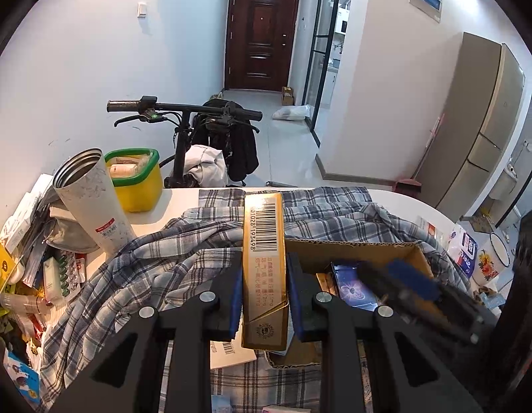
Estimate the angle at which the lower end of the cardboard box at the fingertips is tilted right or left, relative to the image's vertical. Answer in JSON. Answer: {"direction": "none", "degrees": 0}
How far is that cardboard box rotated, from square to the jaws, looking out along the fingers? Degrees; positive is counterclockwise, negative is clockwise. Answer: 0
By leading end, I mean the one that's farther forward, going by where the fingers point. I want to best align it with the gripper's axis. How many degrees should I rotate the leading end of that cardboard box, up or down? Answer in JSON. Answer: {"turn": "down", "degrees": 50}
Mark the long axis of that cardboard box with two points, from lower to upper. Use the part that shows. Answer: [264, 351] and [264, 193]
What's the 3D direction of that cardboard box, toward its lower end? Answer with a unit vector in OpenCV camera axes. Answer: [0.00, 0.91, -0.41]
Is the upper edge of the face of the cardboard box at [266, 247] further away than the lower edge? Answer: yes
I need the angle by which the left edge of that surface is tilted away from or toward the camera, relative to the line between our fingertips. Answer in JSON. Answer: {"direction": "away", "degrees": 5}
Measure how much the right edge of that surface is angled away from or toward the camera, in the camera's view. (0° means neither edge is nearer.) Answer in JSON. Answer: {"direction": "toward", "degrees": 4}
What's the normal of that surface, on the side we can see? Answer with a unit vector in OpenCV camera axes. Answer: [-0.07, -0.43, -0.90]
